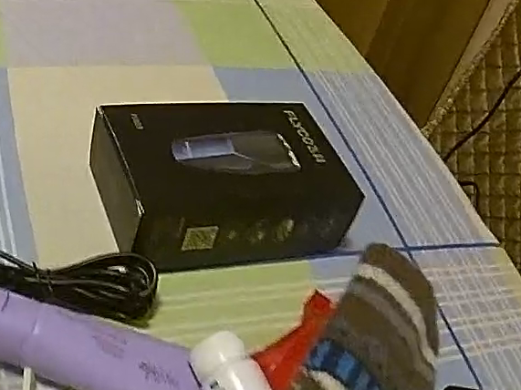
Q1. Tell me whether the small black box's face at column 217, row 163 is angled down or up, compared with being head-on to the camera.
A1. Up

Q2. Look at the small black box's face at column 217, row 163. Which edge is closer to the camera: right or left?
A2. The left edge

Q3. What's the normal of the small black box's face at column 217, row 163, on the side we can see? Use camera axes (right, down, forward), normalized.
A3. (0.33, -0.67, -0.66)

